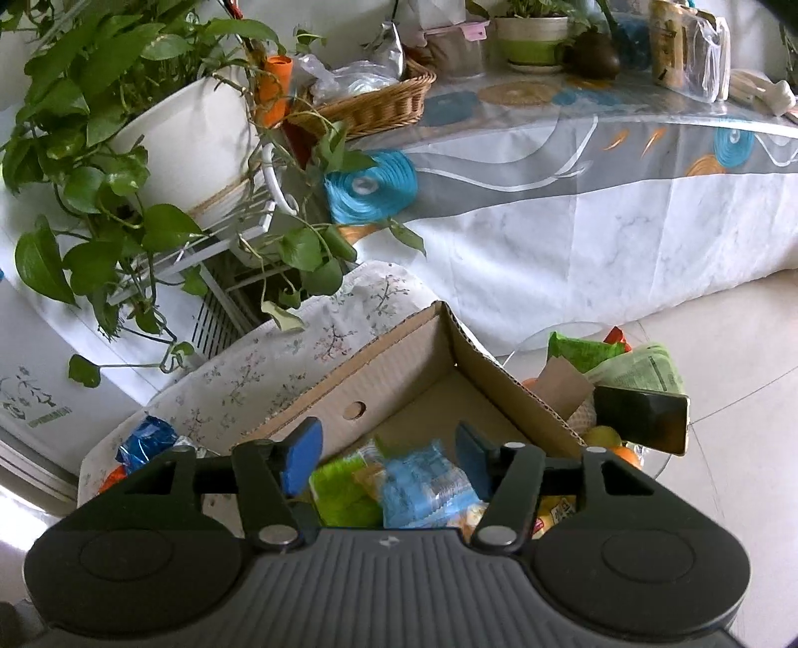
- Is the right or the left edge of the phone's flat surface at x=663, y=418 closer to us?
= The right edge
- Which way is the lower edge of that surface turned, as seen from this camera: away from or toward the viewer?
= Away from the viewer
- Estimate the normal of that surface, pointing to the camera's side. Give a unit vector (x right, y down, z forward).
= x=-0.92, y=0.14, z=-0.37
